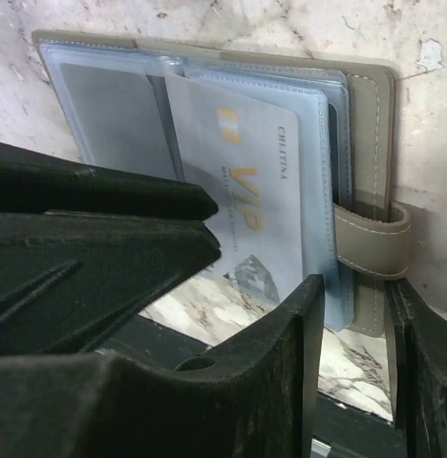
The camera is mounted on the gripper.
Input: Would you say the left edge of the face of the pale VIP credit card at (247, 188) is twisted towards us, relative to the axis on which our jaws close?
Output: No
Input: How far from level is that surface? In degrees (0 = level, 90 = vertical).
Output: 2 degrees
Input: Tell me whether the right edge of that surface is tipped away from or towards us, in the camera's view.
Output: Towards us
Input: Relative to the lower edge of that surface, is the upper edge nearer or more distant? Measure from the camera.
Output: Nearer
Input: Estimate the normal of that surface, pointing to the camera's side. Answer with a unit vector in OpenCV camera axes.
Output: (-0.65, 0.48, -0.58)
